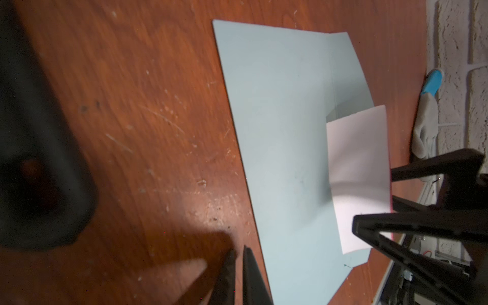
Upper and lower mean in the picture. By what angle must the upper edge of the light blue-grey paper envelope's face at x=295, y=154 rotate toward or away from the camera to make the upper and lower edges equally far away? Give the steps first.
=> Normal (right, down, forward): x=0.57, y=0.00, z=-0.82
Result: Turn it away from the camera by 1°.
